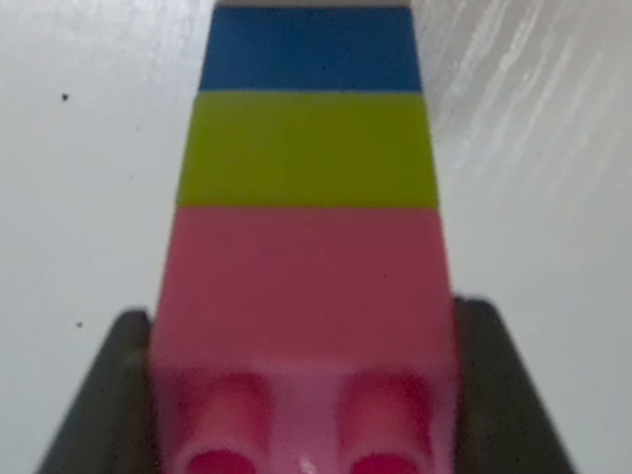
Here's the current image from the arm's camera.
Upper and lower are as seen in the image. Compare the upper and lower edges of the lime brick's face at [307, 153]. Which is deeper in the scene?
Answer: the upper edge
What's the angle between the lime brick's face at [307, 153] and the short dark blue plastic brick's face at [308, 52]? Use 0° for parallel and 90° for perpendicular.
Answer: 6°
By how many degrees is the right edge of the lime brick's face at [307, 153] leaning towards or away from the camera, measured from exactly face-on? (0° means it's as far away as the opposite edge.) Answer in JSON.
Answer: {"direction": "away", "degrees": 3}
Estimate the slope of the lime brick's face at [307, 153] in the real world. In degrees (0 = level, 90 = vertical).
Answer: 90°
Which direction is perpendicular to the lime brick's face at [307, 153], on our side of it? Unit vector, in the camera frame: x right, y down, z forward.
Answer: (0.04, -0.68, -0.73)
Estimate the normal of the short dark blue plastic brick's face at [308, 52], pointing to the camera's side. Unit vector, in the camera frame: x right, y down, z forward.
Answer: (0.03, -0.75, -0.66)
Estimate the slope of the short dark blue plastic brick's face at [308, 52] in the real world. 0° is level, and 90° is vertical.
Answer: 84°
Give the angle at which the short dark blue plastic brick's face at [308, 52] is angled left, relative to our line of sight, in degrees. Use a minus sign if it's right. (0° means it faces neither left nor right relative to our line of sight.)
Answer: -3
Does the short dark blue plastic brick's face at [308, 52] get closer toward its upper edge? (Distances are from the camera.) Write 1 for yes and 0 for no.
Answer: 0
